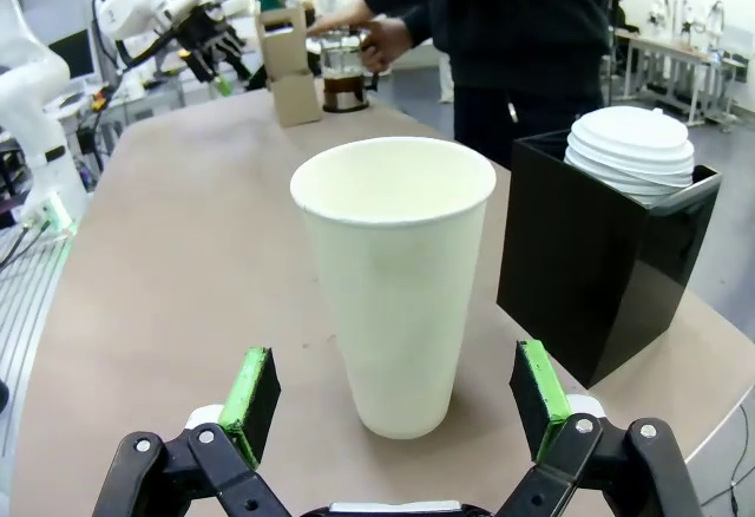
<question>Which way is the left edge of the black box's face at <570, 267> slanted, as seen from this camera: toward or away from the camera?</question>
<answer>Away from the camera</answer>
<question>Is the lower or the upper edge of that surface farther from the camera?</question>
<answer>The lower edge</answer>
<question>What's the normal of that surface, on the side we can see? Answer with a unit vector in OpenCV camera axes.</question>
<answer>x=-0.90, y=0.30, z=-0.31</answer>
